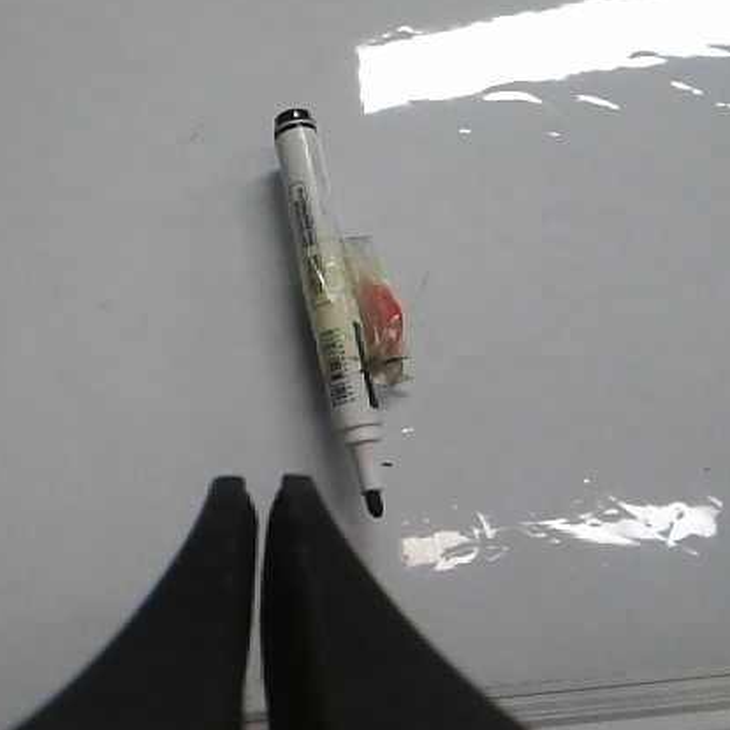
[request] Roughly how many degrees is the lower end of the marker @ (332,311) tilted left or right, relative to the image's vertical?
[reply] right by 13 deg
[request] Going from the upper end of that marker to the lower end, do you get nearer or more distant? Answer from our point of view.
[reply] nearer
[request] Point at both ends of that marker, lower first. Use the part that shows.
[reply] (378,516) and (288,110)
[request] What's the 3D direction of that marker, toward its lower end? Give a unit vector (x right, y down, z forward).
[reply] x=0.21, y=0.96, z=-0.17
